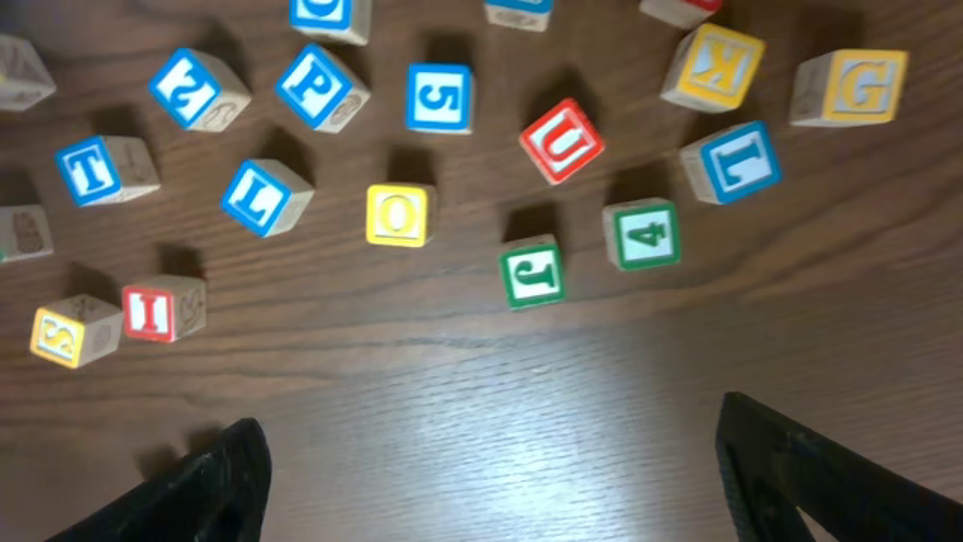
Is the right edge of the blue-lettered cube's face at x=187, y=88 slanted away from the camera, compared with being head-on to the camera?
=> No.
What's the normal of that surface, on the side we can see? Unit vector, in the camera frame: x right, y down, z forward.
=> [-0.08, 0.22, -0.97]
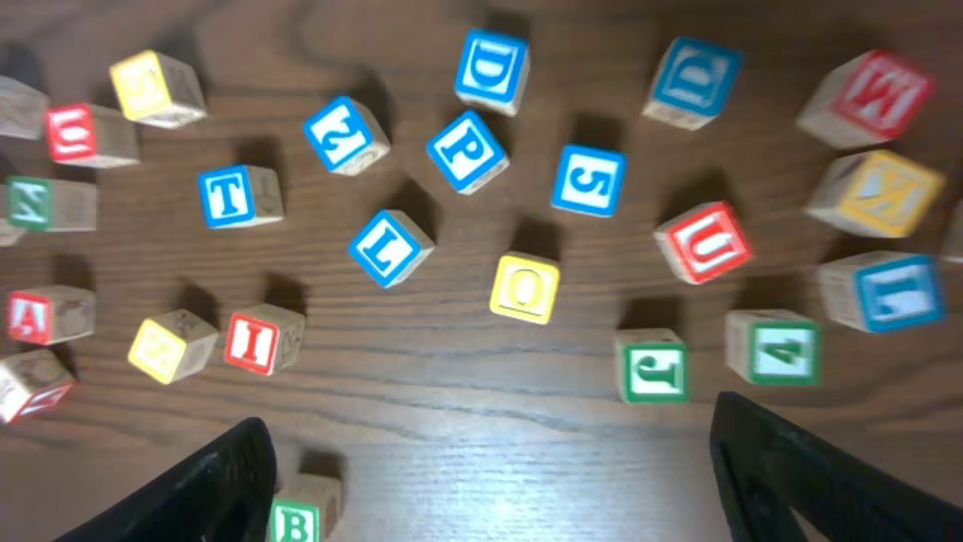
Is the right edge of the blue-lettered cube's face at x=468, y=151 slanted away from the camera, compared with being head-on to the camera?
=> No.
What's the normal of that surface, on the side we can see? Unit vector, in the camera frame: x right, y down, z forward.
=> [-0.16, 0.10, -0.98]
